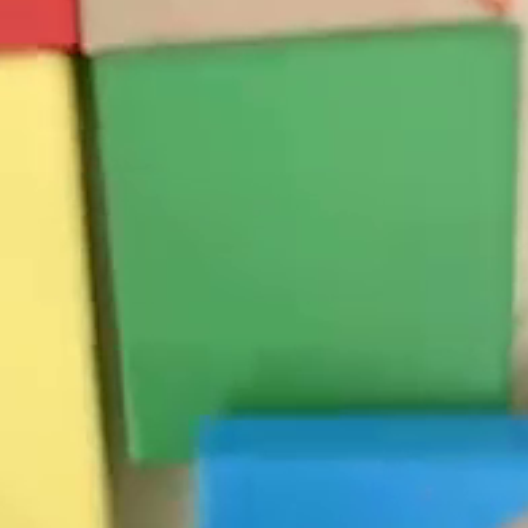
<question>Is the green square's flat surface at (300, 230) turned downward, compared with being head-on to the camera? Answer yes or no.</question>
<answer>Yes.</answer>
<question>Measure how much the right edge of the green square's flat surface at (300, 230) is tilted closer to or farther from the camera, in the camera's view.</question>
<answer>1° closer to the camera.</answer>
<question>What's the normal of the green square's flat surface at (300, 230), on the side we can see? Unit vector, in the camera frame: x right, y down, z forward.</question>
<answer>[-0.04, 0.17, -0.98]</answer>
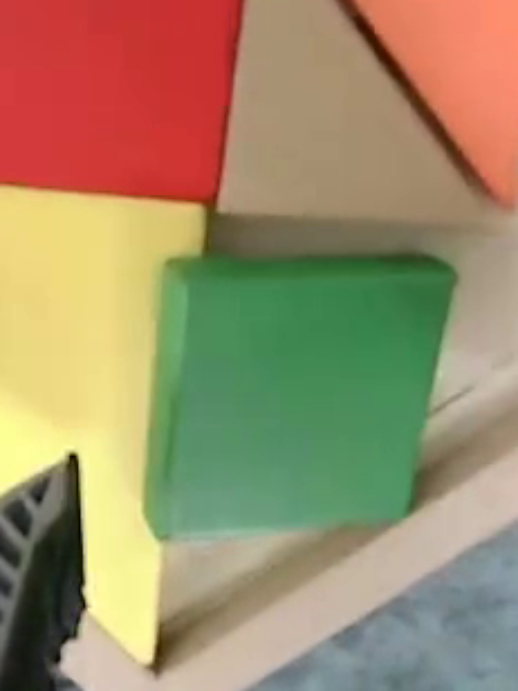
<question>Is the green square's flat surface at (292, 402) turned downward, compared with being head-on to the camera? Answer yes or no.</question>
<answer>Yes.</answer>
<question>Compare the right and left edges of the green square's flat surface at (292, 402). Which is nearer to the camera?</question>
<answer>The left edge.</answer>
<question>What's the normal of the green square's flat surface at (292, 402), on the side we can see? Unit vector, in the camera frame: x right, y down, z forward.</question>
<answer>[0.22, 0.35, -0.91]</answer>
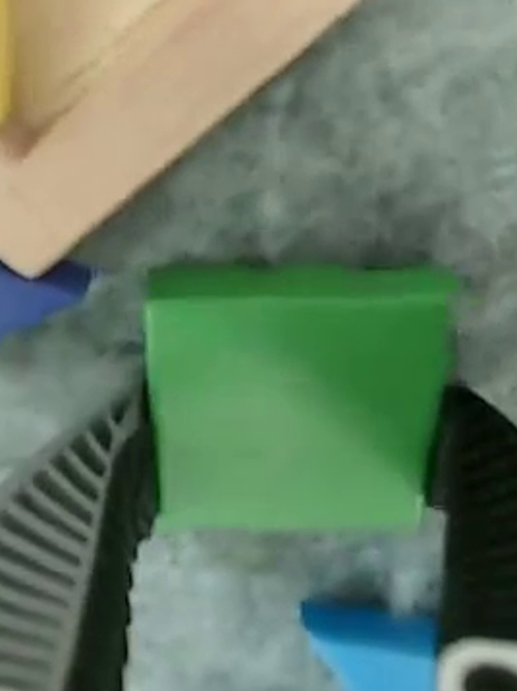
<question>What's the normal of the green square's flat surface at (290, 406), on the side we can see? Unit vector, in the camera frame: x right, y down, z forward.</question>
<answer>[0.03, 0.56, -0.83]</answer>
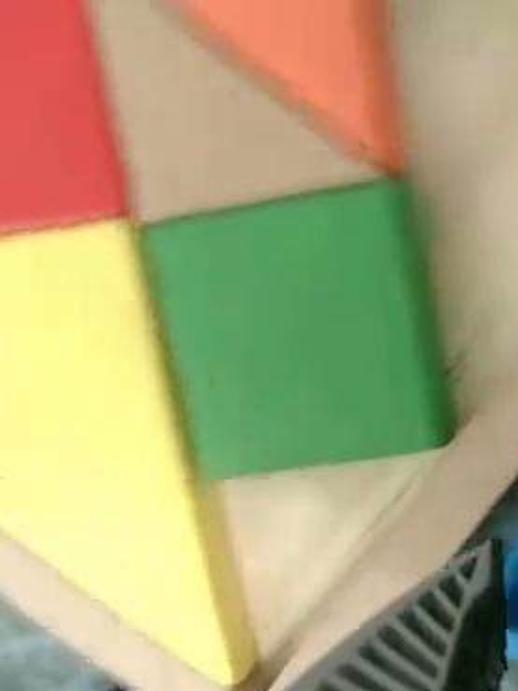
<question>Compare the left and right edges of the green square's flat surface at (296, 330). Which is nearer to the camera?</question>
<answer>The right edge.</answer>
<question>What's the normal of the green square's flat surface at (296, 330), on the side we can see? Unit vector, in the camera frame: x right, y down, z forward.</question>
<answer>[-0.44, 0.15, -0.88]</answer>
